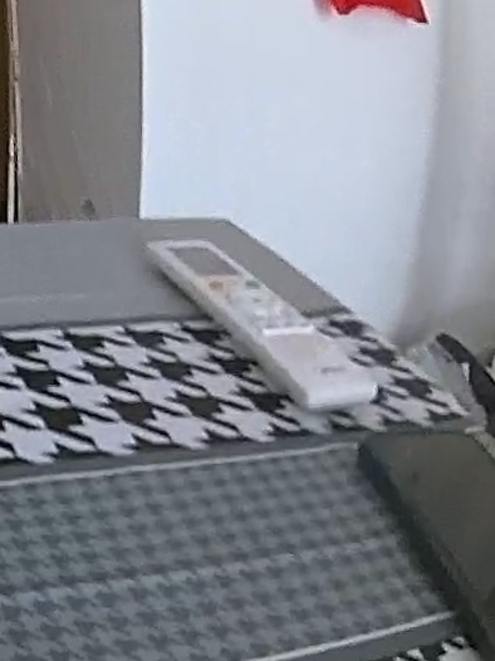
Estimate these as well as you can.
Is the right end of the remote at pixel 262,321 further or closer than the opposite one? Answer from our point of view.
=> Closer.
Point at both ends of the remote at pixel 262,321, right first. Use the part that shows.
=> 362,414 and 155,235
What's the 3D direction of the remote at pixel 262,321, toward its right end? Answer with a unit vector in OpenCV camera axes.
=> (0.54, 0.45, -0.71)
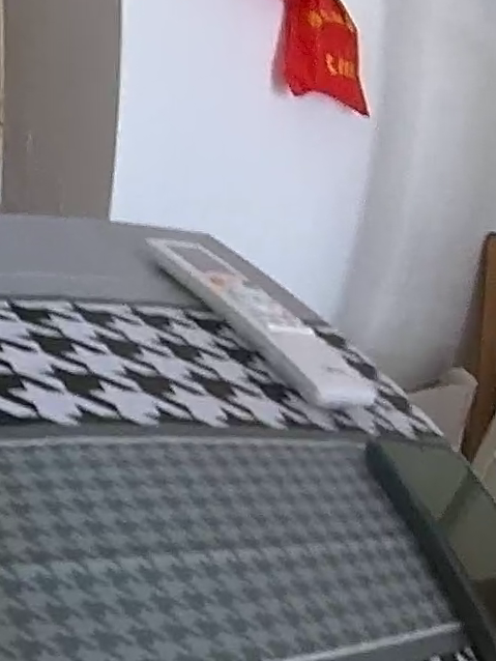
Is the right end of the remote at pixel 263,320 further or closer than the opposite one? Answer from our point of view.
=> Closer.
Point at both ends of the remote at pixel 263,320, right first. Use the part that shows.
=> 362,417 and 153,234
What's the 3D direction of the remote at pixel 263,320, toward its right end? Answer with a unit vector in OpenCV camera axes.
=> (0.55, 0.46, -0.70)
